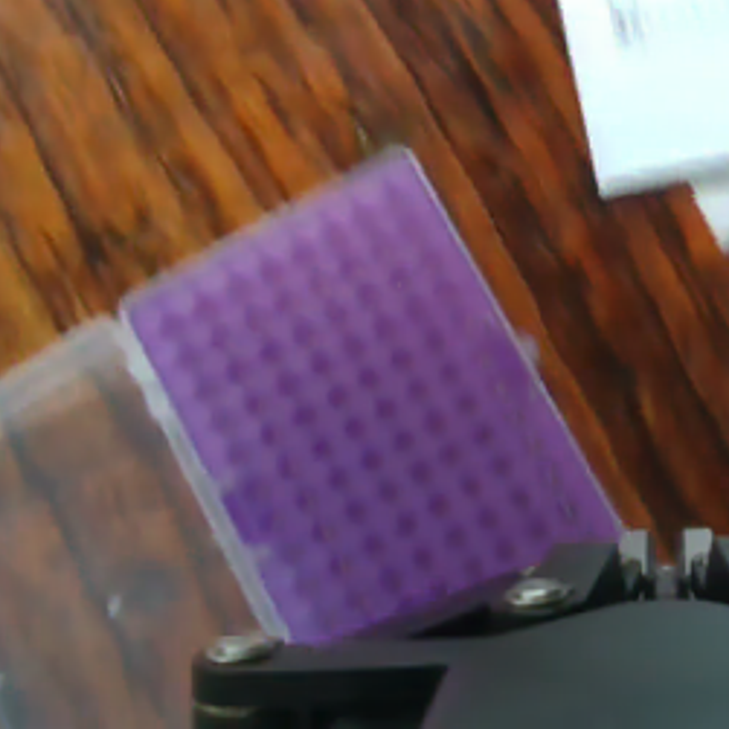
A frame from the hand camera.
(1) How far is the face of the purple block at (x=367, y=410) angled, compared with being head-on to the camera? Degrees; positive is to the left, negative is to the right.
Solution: 10
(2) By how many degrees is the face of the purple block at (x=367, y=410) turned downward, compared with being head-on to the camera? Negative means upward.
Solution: -3
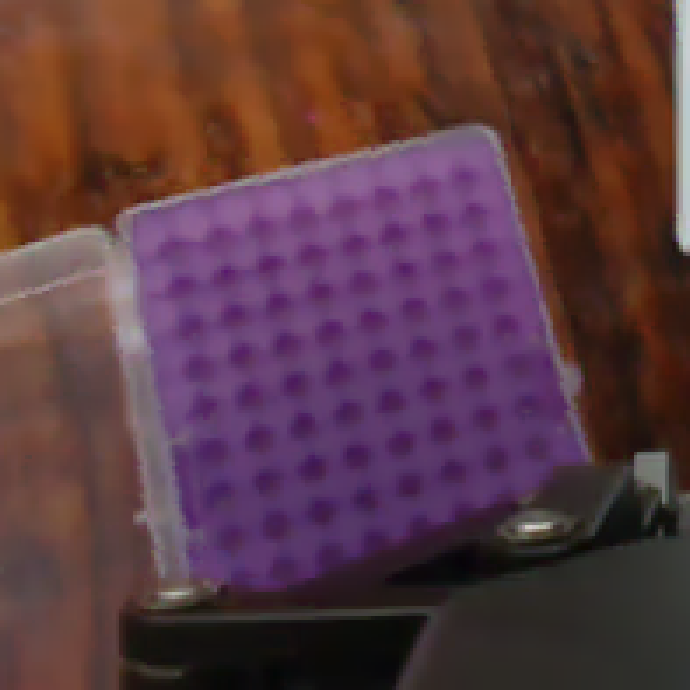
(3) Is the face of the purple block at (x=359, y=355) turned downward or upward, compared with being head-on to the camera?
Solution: up
